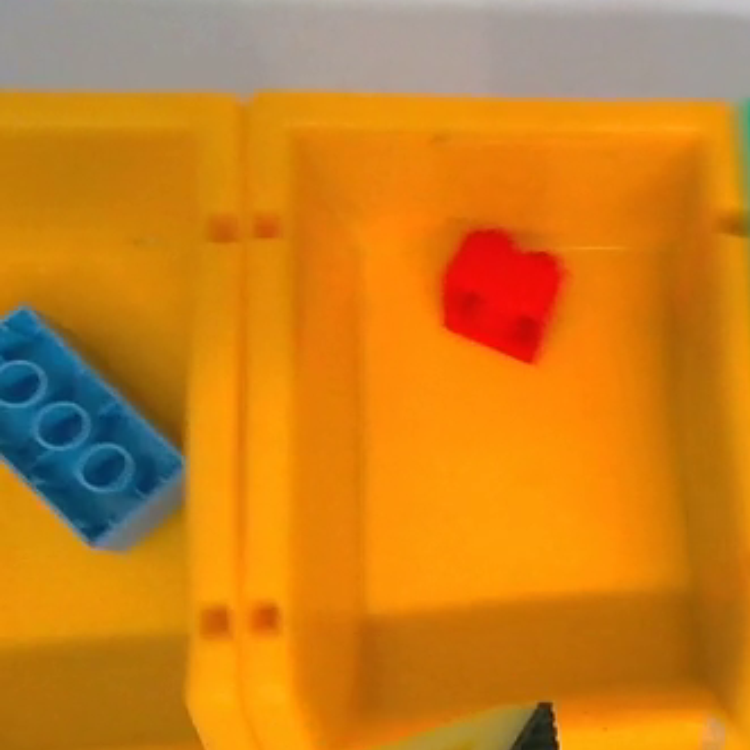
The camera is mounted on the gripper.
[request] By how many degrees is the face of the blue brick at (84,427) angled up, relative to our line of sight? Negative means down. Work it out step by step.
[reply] Normal (right, down, forward): x=-0.16, y=-0.20, z=-0.97
Result: 9
